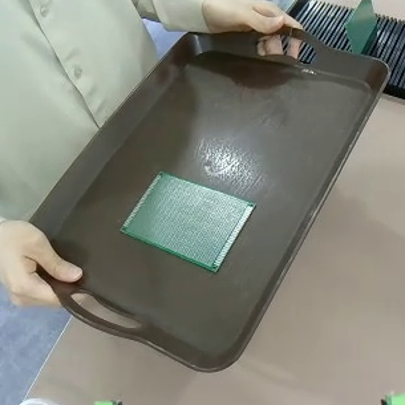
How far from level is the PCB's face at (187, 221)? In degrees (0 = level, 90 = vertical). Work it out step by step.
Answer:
Normal (right, down, forward): x=-0.29, y=-0.52, z=-0.80
Up: x=-0.21, y=-0.52, z=-0.83
Result: 5°
